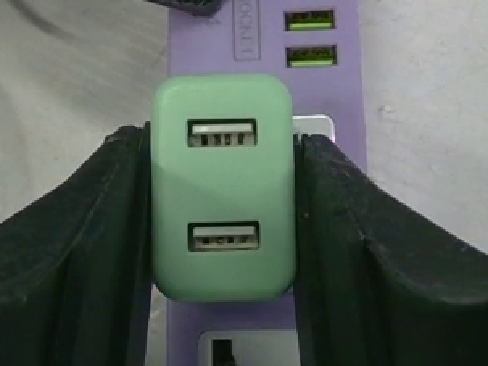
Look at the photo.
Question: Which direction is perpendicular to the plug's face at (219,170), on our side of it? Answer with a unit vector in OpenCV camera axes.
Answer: [0.02, -0.03, -1.00]

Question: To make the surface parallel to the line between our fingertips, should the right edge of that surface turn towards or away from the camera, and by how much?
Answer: 0°.

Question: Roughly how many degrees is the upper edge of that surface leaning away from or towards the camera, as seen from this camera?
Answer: Away by 3°.

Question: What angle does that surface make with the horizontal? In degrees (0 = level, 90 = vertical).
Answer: 7°.

